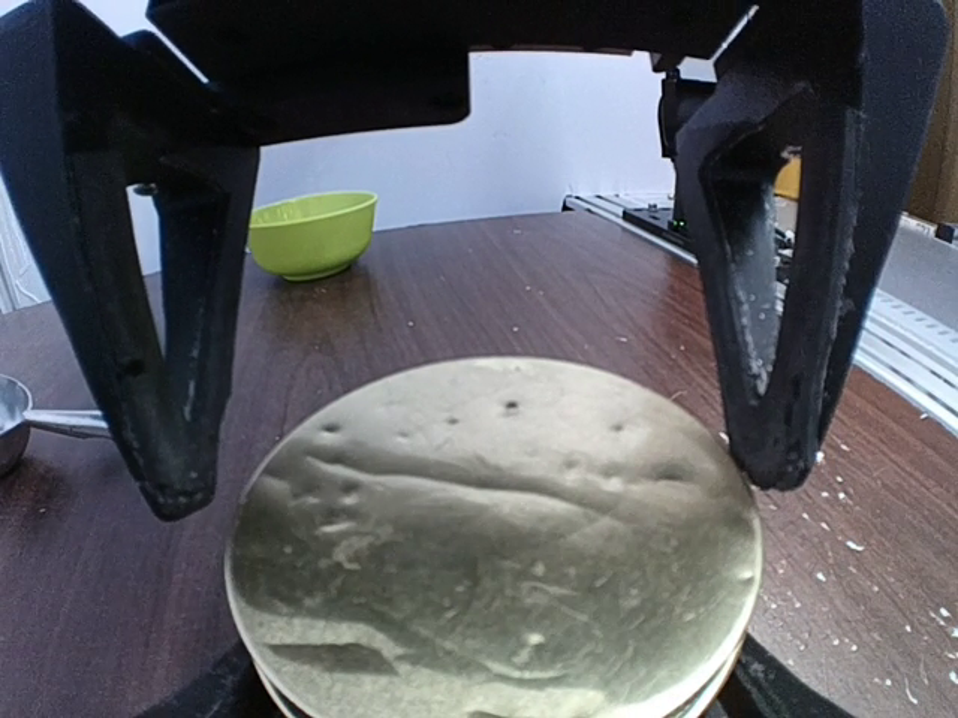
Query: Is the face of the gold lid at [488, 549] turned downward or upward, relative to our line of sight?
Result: upward
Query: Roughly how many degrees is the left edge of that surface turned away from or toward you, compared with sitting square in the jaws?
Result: 3° away from me
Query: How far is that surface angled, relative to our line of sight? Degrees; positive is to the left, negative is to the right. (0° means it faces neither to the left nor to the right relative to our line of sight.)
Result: 4
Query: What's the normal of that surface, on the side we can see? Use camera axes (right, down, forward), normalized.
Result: (-0.07, -0.83, -0.55)
